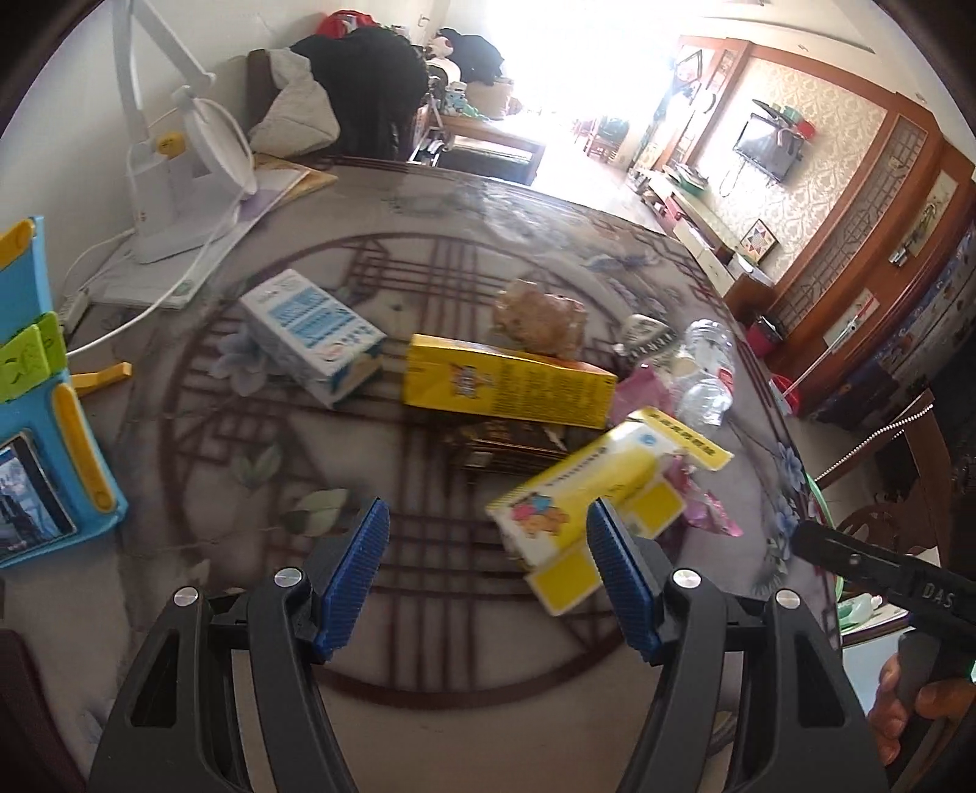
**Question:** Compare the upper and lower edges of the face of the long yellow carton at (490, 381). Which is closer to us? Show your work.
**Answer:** Normal (right, down, forward): [0.17, 0.19, -0.97]
Result: The upper edge

